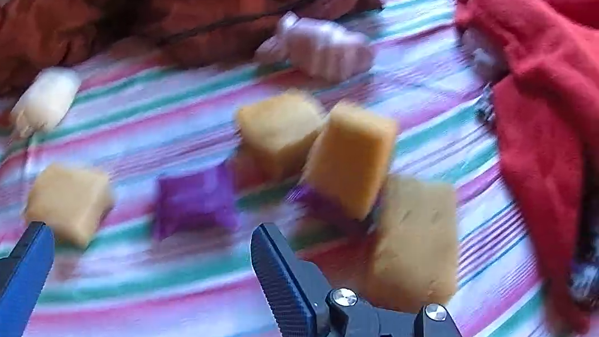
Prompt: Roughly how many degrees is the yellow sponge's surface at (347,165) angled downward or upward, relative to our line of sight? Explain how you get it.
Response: Normal (right, down, forward): x=-0.45, y=0.38, z=-0.81
Result: Downward by 24°.

